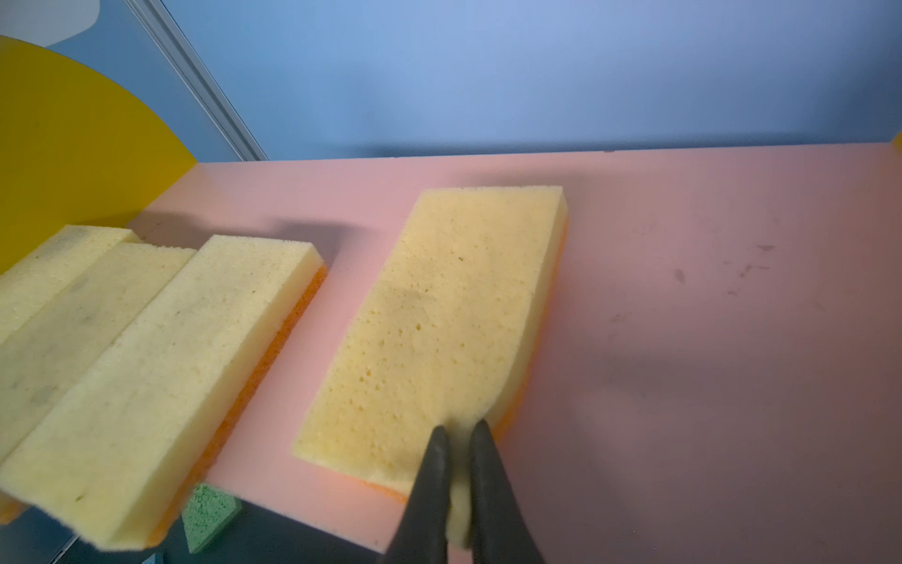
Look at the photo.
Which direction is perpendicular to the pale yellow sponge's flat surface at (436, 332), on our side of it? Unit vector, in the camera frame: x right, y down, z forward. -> (-0.24, -0.58, -0.78)
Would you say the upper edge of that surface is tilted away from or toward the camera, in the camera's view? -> away from the camera
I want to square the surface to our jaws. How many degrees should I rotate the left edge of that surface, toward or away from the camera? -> turn it 14 degrees toward the camera
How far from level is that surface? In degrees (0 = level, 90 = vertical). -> 2 degrees
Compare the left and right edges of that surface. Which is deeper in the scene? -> the left edge
